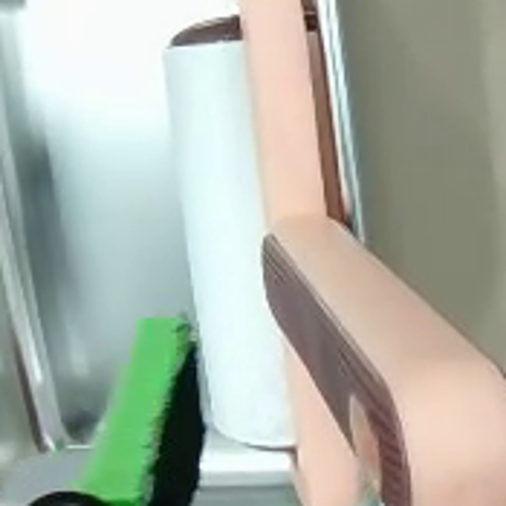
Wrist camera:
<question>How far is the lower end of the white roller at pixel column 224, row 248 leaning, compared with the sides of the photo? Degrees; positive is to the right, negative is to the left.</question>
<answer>7</answer>
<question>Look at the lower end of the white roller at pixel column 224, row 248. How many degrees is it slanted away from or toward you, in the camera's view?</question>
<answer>away from me by 14 deg</answer>
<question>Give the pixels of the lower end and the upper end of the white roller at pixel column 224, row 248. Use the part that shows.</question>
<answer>column 251, row 452 and column 203, row 44</answer>
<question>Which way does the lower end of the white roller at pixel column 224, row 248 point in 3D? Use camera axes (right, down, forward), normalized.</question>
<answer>x=0.10, y=0.97, z=0.24</answer>
